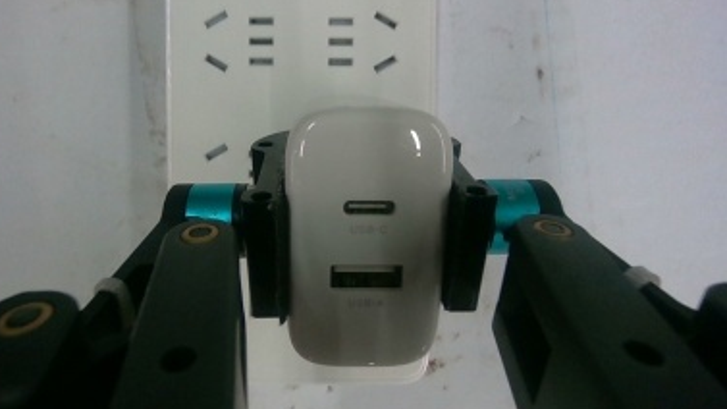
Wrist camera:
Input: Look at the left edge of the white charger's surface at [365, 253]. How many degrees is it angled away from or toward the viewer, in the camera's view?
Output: toward by 5°
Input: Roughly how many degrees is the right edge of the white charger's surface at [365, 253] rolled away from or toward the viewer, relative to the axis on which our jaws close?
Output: toward by 2°
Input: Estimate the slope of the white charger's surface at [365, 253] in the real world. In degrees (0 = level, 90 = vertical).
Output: 7°
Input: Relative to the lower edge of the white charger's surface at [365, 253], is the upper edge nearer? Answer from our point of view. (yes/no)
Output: yes
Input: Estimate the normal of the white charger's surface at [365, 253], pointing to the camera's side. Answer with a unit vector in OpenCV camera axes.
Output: [0.08, 0.20, -0.98]
